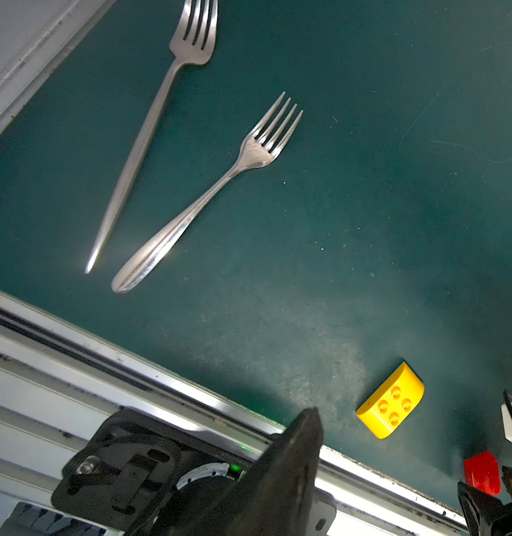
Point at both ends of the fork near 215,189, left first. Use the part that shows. 112,290 and 299,106
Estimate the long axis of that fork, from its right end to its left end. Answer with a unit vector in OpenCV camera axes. x=-0.64, y=0.75, z=0.17
